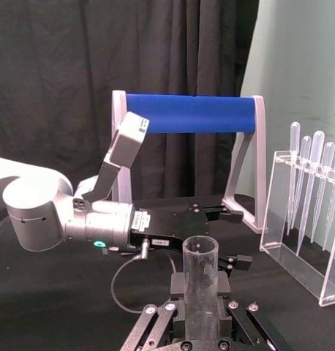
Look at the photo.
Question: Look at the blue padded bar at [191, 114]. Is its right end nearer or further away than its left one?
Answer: further away

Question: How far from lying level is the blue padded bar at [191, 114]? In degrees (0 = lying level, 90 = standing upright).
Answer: 2°

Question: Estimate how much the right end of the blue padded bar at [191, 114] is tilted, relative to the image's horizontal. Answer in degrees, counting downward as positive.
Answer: 1

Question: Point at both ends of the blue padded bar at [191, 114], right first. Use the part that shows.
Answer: [256, 116] and [126, 113]

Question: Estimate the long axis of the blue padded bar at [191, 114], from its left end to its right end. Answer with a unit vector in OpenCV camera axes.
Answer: x=0.95, y=-0.05, z=0.30

